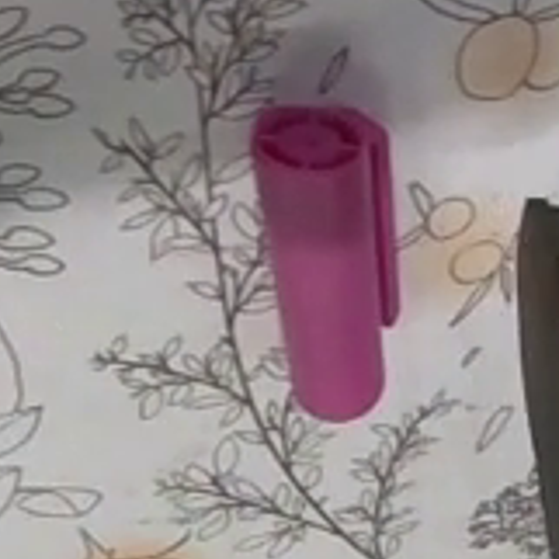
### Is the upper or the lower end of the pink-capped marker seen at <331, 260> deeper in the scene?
Lower.

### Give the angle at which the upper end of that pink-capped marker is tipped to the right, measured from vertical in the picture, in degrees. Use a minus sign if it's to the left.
-3

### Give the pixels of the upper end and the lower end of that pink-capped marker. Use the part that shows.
<322, 102> and <340, 421>

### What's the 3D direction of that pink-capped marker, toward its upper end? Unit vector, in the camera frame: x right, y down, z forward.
x=-0.06, y=-0.70, z=-0.71

